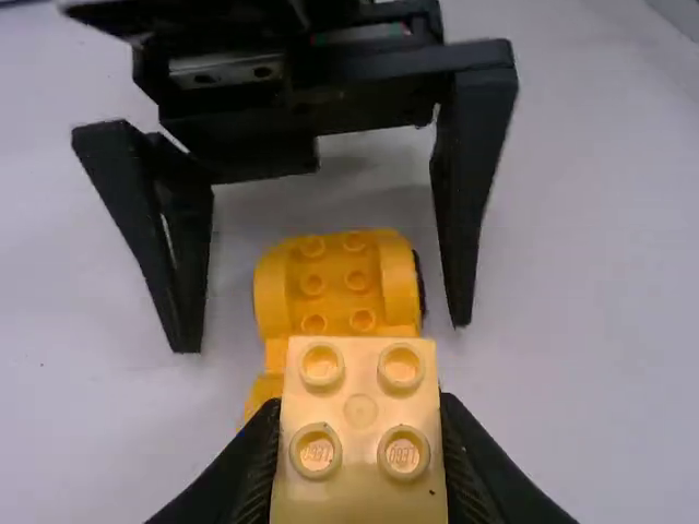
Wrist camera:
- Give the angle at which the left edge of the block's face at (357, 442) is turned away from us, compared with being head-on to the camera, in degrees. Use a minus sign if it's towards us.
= 0
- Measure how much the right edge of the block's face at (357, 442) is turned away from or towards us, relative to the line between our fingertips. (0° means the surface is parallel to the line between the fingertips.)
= away from us by 1°
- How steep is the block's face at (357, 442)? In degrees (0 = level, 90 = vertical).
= 6°
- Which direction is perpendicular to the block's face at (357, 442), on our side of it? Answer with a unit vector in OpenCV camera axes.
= x=-0.02, y=-0.49, z=-0.87
